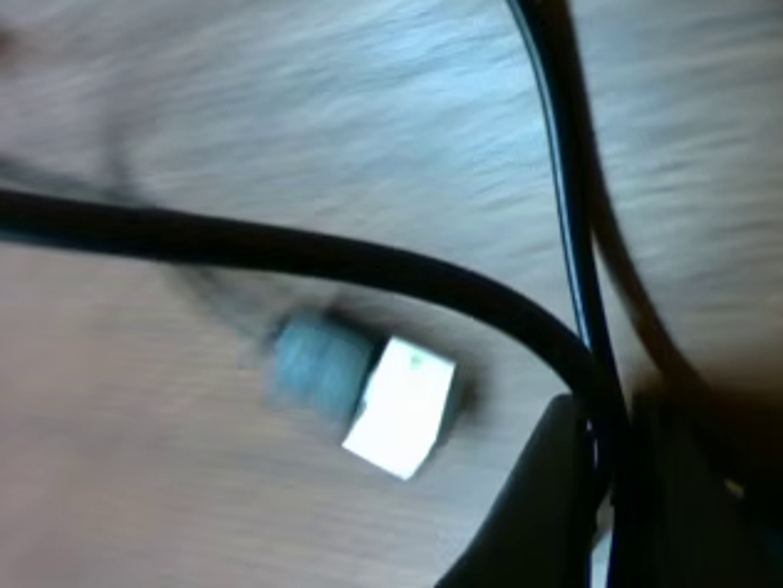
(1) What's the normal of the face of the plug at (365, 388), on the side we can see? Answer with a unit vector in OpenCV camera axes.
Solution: (-0.67, 0.26, -0.69)
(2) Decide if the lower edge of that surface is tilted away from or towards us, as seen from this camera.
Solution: Away from us.
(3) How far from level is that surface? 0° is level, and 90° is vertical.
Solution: 2 deg.
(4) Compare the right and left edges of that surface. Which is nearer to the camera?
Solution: The right edge.
